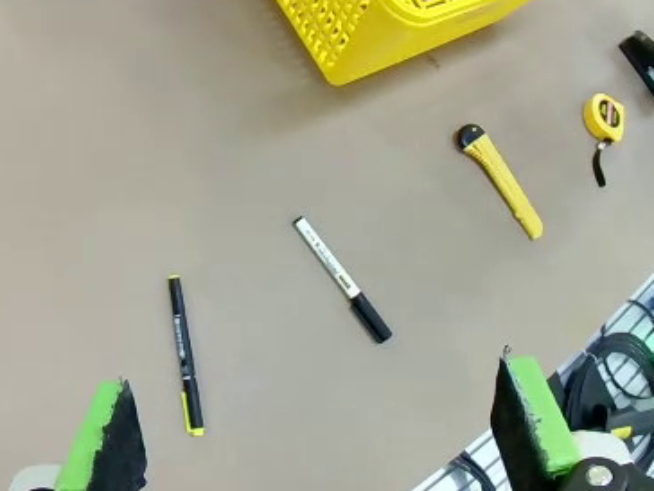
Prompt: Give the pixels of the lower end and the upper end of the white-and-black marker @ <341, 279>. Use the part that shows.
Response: <386, 340> and <297, 218>

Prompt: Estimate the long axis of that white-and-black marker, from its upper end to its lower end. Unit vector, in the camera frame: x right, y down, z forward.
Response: [0.59, 0.81, 0.01]

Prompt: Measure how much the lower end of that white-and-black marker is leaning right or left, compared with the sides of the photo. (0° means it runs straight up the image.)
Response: Right by 36°

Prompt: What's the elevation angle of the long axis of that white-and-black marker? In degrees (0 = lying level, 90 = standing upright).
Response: 1°

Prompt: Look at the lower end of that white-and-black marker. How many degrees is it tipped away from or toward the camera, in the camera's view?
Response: Away by 4°

